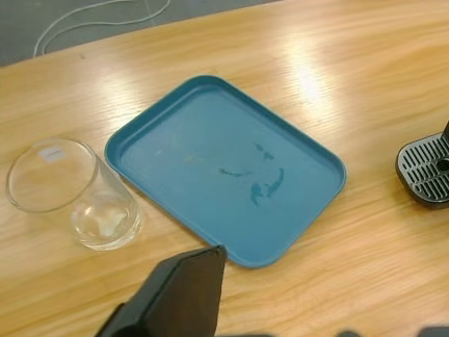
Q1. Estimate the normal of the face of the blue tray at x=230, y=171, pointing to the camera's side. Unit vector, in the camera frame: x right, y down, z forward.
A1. [-0.22, -0.59, -0.77]

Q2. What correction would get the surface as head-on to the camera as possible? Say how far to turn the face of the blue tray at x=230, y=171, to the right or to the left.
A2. Turn it 15° to the right

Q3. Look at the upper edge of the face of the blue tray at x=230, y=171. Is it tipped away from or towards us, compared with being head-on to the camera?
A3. Away from us

